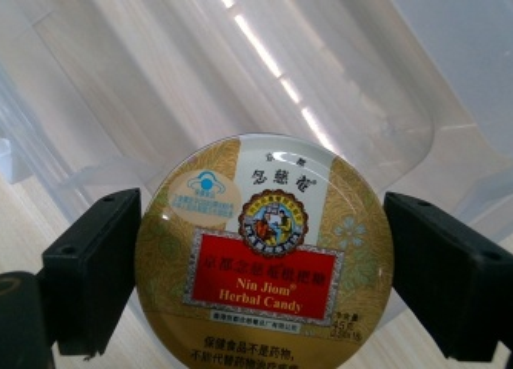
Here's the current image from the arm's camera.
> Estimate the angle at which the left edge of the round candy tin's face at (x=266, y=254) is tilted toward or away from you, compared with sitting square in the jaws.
1 deg away.
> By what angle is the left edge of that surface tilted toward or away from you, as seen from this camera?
6 deg toward.
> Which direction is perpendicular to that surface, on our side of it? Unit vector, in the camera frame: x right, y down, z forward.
(0.07, 0.04, -1.00)
